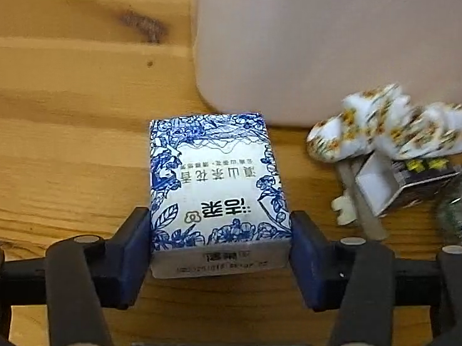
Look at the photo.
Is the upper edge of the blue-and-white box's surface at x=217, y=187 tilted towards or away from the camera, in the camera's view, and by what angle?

Away by 33°.

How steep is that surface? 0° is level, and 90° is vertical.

6°.

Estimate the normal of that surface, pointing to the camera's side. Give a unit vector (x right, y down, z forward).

x=0.01, y=-0.56, z=-0.83

